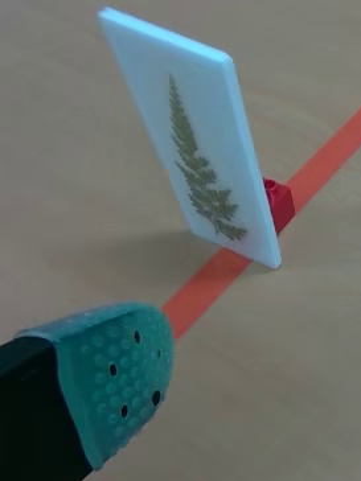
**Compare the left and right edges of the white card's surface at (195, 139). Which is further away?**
The left edge.

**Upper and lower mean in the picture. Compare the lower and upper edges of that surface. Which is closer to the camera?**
The upper edge.

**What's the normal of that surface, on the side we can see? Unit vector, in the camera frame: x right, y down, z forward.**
x=-0.64, y=0.66, z=-0.40

